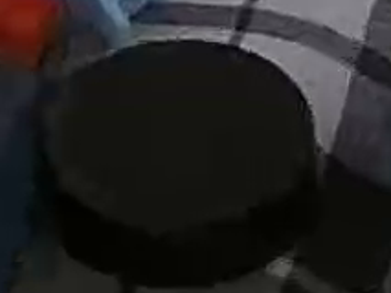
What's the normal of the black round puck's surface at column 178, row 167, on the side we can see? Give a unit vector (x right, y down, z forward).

[-0.01, -0.20, -0.98]

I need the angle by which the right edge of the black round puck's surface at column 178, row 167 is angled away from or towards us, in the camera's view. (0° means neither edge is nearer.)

1° towards us

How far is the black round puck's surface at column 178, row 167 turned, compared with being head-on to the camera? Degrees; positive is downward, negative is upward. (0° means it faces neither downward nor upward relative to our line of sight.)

-11

